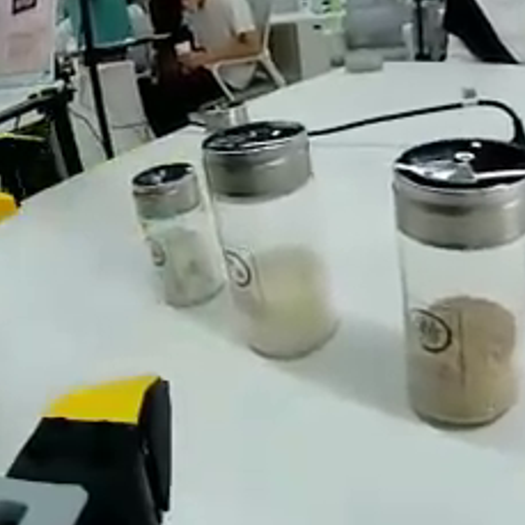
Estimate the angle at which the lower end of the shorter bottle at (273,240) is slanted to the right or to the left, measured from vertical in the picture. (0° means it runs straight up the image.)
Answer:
To the right by 12°.
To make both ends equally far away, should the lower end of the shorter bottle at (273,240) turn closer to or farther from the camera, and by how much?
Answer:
Turn it closer to the camera by 28°.
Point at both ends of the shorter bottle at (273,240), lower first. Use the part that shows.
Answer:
(299,356) and (250,122)
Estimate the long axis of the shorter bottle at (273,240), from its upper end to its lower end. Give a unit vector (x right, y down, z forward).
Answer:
[0.19, 0.86, 0.48]
